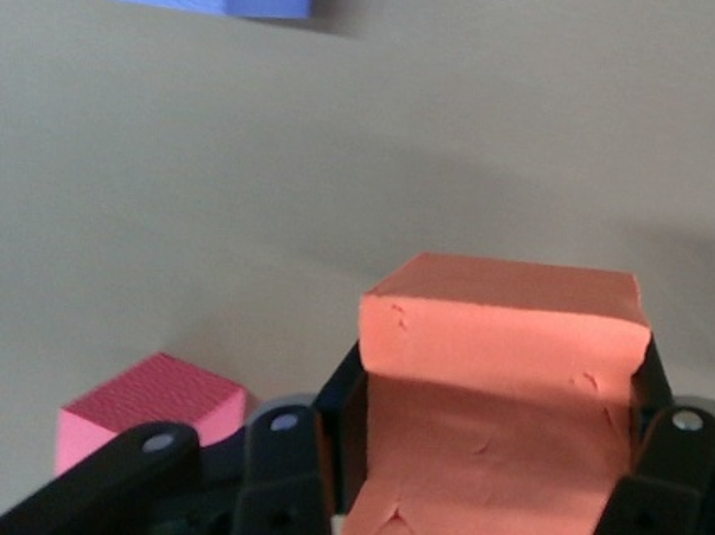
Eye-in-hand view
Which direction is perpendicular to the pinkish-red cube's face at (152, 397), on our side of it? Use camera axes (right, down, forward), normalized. (0.12, -0.87, -0.47)
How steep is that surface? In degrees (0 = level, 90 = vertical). 88 deg
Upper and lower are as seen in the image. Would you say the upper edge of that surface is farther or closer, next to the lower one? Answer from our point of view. Farther
